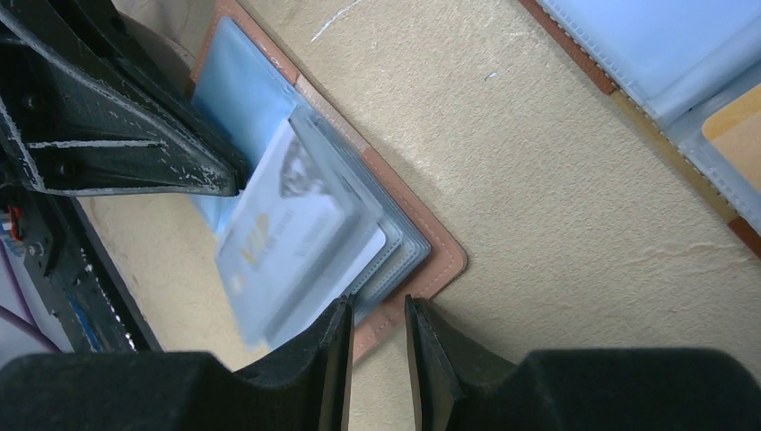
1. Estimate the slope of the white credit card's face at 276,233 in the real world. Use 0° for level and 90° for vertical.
9°
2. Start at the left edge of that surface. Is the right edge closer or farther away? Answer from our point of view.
closer
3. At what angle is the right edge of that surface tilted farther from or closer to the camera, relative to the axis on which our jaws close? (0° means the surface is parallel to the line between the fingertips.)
closer by 36°
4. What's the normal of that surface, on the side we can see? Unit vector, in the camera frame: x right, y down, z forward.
x=-0.60, y=0.05, z=-0.80
